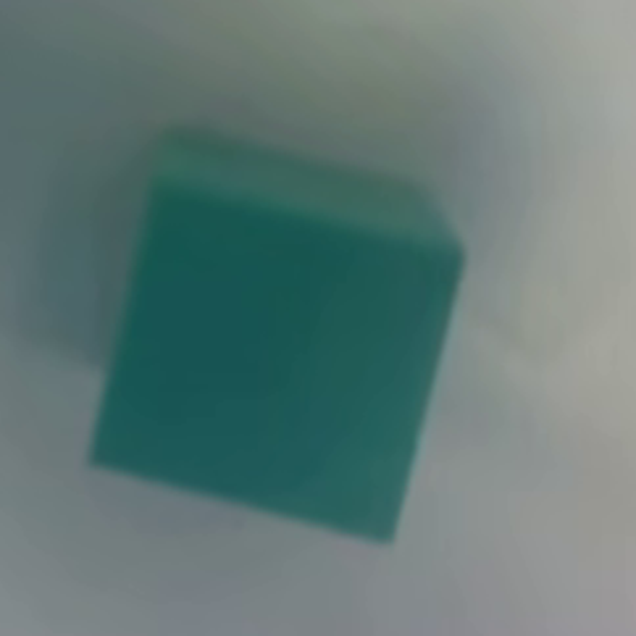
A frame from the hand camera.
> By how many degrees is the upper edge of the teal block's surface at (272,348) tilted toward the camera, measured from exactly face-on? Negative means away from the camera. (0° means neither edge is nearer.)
19
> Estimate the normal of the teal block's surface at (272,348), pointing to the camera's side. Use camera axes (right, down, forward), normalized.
[0.02, 0.31, -0.95]
